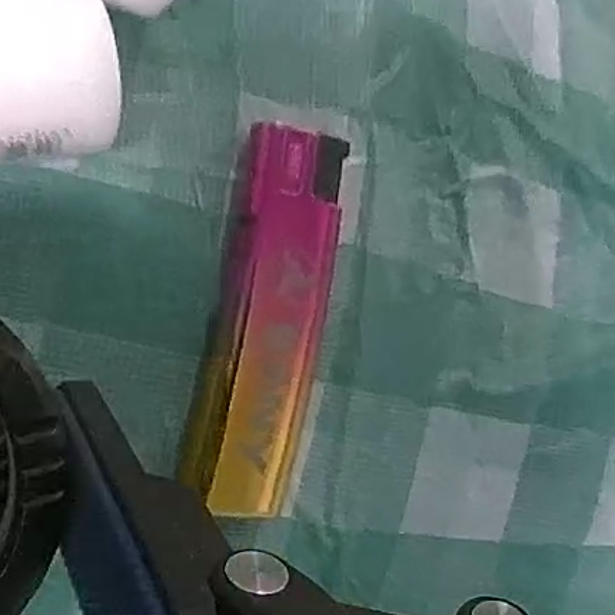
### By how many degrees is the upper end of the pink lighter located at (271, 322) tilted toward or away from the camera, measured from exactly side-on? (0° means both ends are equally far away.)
1 degree toward

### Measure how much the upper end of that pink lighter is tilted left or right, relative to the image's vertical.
11 degrees right

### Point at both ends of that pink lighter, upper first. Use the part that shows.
(300, 125) and (226, 517)

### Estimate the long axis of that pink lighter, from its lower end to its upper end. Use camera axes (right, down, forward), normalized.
(0.17, -0.99, 0.01)

